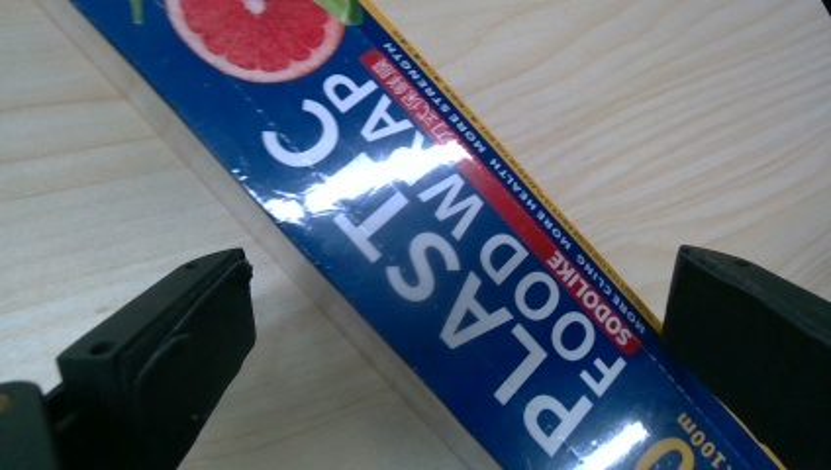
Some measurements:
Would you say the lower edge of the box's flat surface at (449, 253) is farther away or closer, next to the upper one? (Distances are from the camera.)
Closer.
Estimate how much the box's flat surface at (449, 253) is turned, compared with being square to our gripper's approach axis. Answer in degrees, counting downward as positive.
-31
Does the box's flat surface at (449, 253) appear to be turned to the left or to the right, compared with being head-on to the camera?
To the right.
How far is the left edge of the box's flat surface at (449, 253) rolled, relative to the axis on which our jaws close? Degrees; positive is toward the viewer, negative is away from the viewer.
14
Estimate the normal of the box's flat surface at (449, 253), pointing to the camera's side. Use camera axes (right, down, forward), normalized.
[0.24, -0.20, -0.95]
